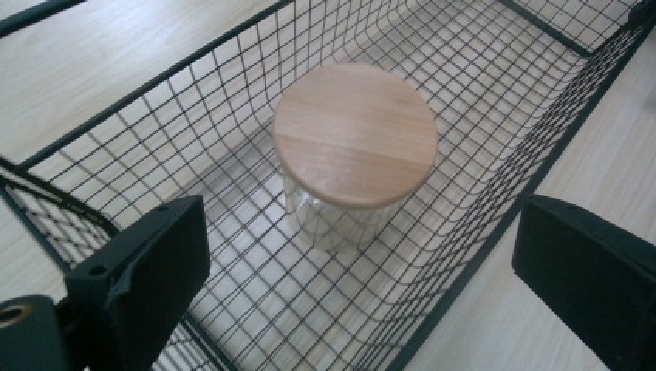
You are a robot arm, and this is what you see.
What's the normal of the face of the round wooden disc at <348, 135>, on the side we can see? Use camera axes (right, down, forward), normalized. (0.08, -0.39, -0.92)
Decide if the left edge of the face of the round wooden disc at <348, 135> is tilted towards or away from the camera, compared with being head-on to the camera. towards
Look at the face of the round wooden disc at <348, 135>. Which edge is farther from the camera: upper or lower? upper
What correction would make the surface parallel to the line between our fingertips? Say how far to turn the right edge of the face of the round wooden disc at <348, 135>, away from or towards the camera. turn it 4 degrees towards the camera
